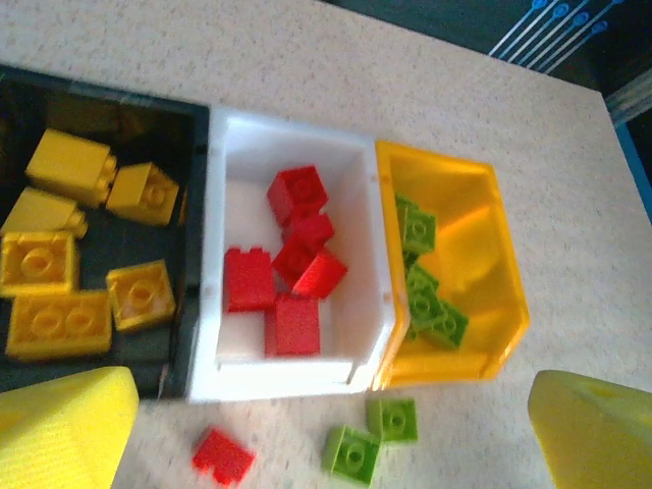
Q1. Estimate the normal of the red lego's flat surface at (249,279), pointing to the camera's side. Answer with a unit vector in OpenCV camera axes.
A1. x=0.38, y=-0.35, z=-0.86

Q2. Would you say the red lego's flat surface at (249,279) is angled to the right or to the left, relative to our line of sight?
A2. To the right

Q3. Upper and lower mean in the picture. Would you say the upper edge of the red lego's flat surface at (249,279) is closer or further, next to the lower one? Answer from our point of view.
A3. Further

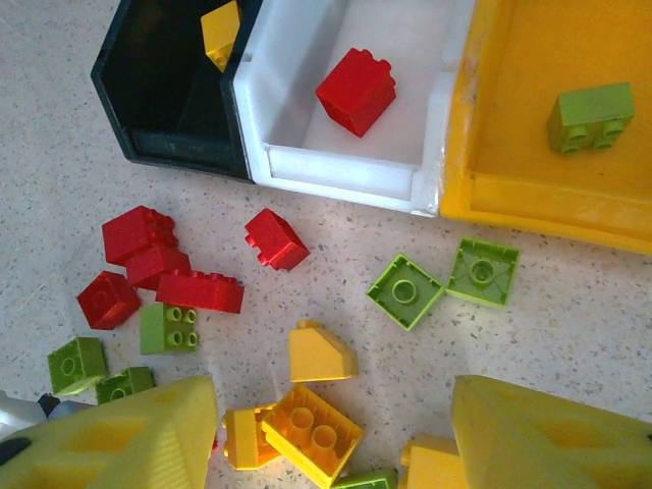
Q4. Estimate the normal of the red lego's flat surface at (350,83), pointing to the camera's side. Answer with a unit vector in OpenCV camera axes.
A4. x=-0.30, y=-0.23, z=-0.93

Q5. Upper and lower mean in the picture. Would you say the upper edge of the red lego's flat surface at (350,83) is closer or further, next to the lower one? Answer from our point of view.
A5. Further

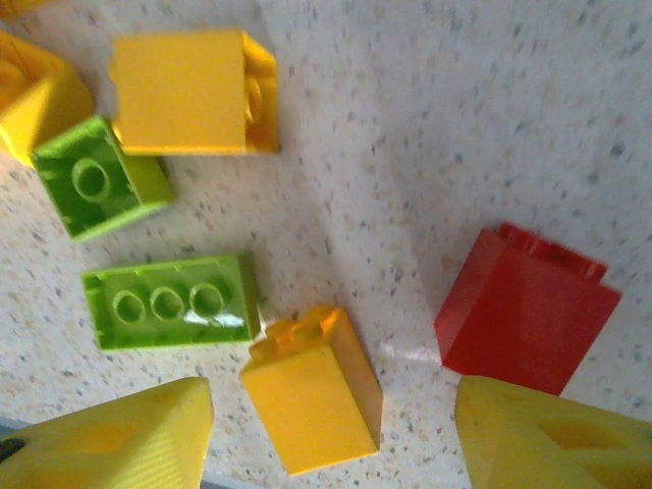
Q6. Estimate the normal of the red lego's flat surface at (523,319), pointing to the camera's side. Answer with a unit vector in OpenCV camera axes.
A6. x=-0.19, y=0.15, z=-0.97

